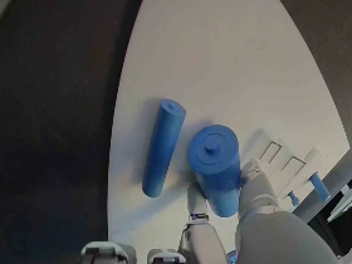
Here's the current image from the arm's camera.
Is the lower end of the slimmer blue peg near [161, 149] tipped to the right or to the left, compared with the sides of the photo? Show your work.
Ends: lower [149, 196]; upper [177, 103]
Result: to the left
